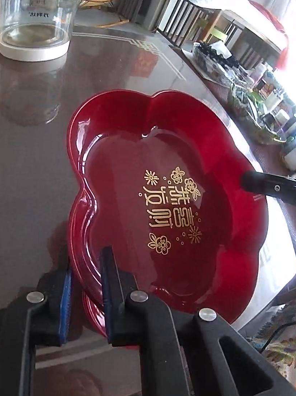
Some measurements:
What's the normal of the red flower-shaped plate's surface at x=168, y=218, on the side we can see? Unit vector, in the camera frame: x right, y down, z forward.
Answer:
(0.44, -0.33, -0.83)
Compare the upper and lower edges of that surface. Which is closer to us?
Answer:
Lower
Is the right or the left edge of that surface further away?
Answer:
Right
